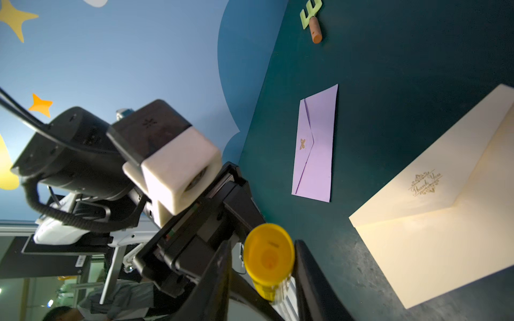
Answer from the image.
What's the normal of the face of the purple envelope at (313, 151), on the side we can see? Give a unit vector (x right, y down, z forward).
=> x=-0.87, y=-0.19, z=-0.46
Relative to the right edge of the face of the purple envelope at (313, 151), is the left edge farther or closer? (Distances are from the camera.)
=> farther
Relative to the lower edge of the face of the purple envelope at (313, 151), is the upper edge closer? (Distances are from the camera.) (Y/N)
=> N
